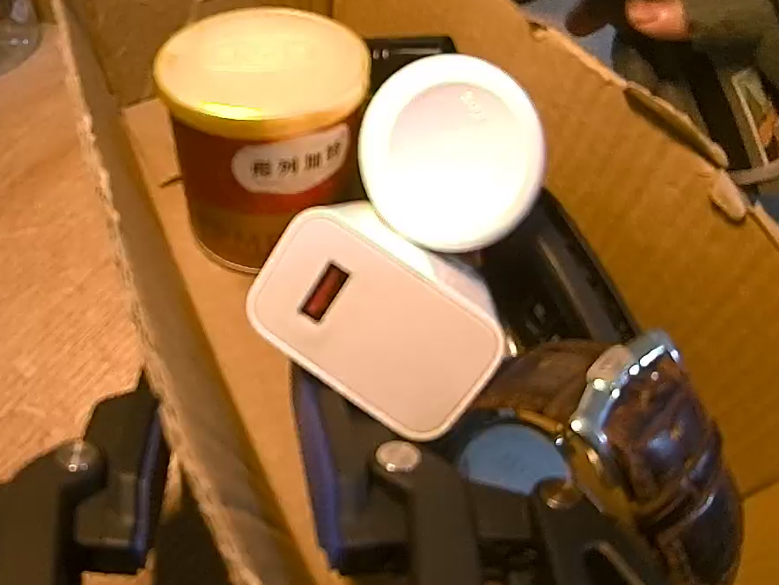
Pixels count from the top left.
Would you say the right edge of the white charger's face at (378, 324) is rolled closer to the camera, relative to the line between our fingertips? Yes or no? Yes.
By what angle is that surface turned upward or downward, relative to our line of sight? 14 degrees down.
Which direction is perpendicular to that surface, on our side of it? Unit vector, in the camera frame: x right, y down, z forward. (-0.14, 0.18, -0.97)
